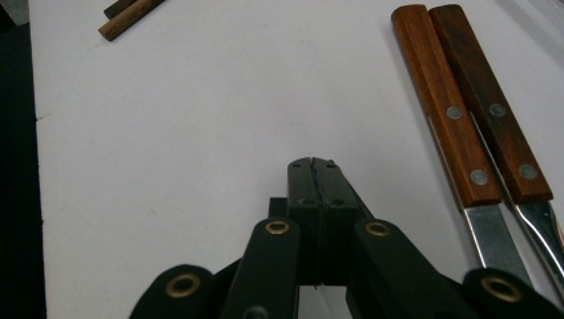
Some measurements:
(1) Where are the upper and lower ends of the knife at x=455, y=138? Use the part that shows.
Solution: x=403, y=6 and x=512, y=286
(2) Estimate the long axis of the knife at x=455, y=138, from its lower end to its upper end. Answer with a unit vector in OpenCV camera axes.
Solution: [-0.13, -0.92, 0.36]
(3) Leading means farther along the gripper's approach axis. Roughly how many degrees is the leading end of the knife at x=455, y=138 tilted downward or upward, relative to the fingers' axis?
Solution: 51° up
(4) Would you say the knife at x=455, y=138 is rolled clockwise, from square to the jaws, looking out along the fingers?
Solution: no
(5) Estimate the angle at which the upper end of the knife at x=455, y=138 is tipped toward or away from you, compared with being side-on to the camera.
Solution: 21° away
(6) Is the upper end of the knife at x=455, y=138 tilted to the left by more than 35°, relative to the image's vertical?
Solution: no
